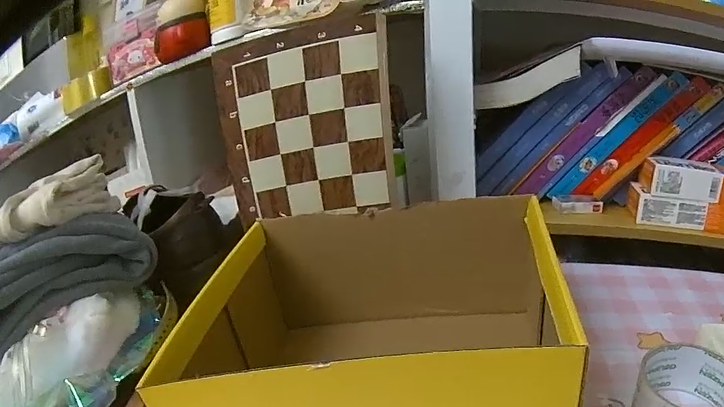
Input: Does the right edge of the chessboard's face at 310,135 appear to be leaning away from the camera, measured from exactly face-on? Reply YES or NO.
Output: NO
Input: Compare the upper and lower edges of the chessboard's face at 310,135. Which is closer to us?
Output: The upper edge
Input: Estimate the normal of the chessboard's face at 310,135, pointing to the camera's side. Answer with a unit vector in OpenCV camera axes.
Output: x=-0.18, y=0.32, z=-0.93
